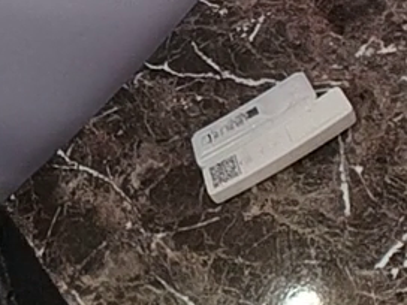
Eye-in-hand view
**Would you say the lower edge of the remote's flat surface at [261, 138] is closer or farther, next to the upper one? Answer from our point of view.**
Closer

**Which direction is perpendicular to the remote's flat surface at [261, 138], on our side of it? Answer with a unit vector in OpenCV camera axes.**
(-0.41, -0.53, -0.74)

